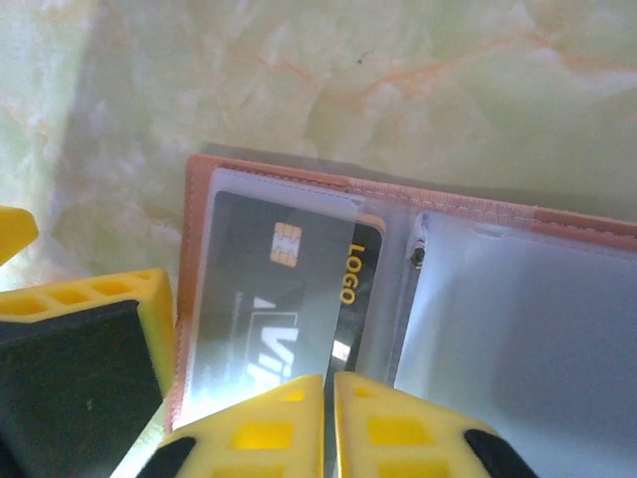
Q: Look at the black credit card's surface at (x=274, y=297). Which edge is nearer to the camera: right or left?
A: The right edge.
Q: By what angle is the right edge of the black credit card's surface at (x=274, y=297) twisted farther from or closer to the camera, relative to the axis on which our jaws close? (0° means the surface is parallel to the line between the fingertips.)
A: 28° closer to the camera.
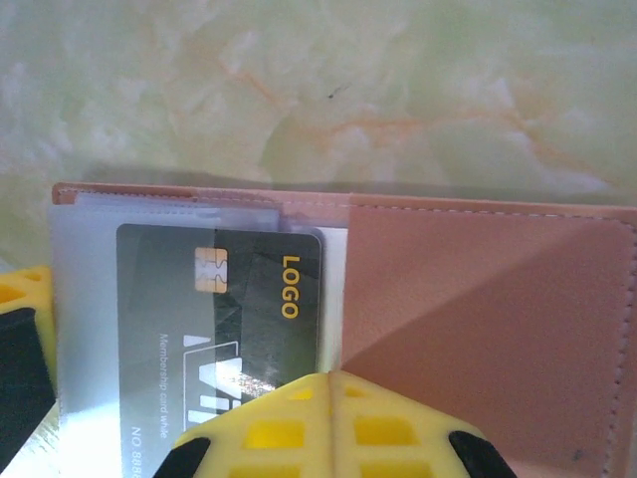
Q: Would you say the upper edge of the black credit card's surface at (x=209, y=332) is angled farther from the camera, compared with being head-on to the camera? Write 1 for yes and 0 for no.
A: 0
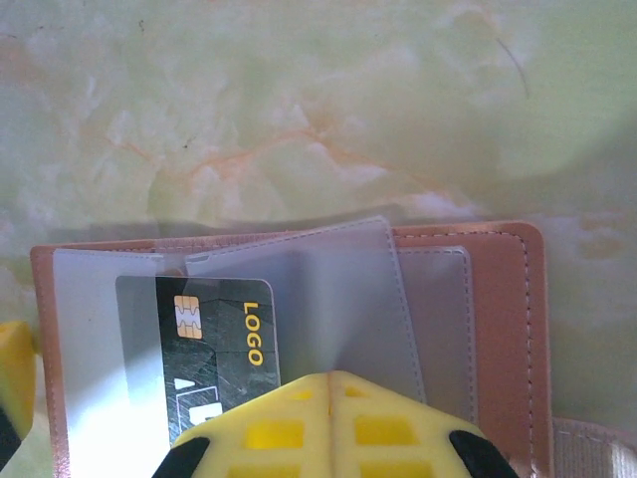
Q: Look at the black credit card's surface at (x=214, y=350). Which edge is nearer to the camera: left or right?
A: The right edge.
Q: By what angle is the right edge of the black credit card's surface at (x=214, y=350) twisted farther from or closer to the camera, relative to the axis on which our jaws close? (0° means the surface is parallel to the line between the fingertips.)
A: 20° closer to the camera.
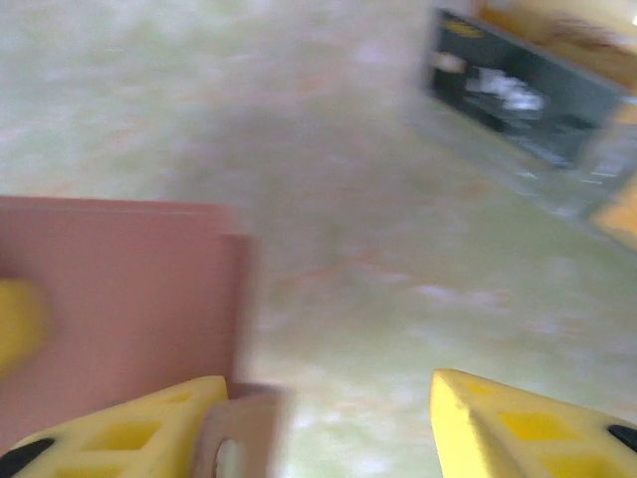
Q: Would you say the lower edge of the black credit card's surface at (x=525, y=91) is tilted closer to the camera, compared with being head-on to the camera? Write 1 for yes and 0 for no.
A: 0
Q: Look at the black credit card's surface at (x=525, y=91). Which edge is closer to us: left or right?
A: The right edge.
